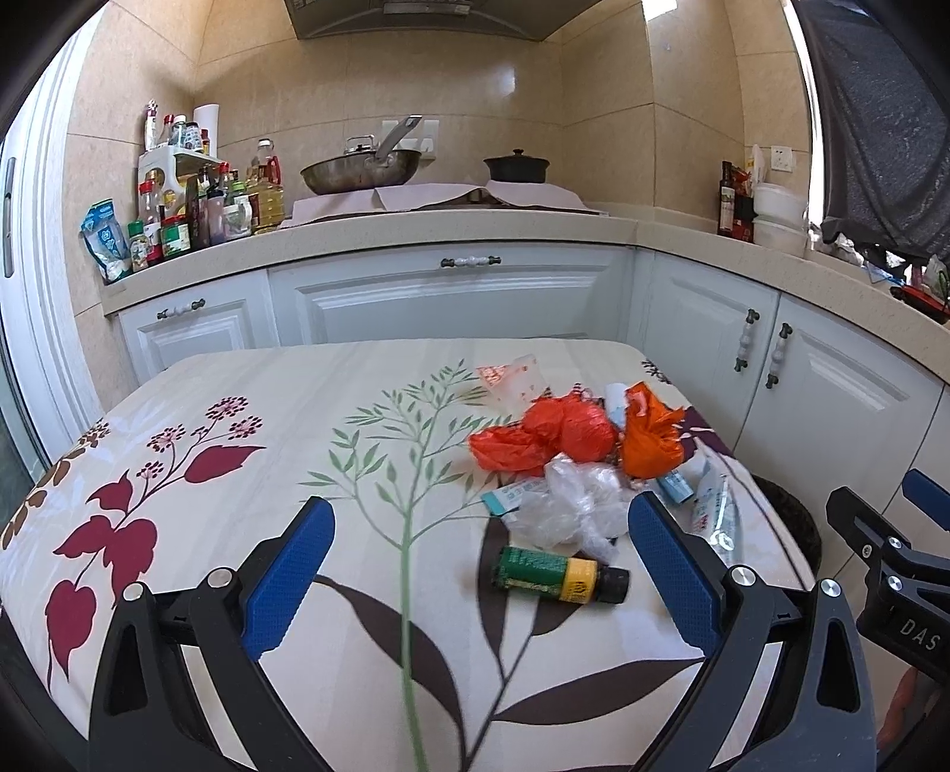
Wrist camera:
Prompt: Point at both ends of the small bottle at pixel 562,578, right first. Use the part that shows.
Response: 628,590 and 496,562

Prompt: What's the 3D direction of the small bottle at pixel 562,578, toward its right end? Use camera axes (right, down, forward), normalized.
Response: (0.95, 0.20, -0.22)

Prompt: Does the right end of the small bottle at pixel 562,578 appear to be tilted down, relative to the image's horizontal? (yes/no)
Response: Yes

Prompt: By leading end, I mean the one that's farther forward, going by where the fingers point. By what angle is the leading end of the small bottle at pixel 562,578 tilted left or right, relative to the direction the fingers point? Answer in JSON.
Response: {"direction": "left", "degrees": 75}

